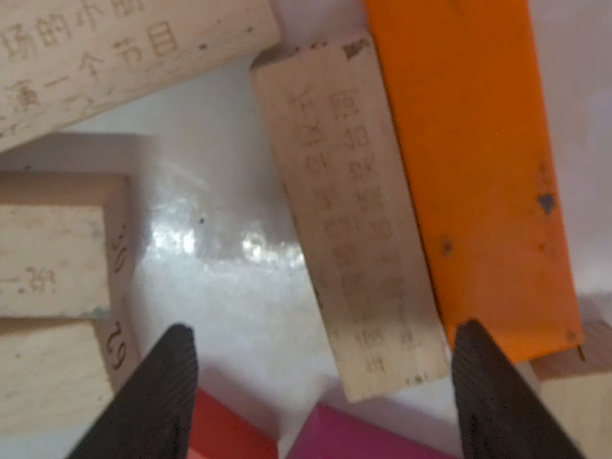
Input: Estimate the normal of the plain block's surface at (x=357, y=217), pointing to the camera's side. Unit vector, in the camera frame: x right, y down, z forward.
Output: [0.00, 0.51, -0.86]
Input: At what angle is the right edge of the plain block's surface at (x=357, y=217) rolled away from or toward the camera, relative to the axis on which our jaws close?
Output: Away by 2°.
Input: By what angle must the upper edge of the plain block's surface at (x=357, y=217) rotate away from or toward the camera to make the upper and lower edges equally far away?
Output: Turn it away from the camera by 30°.
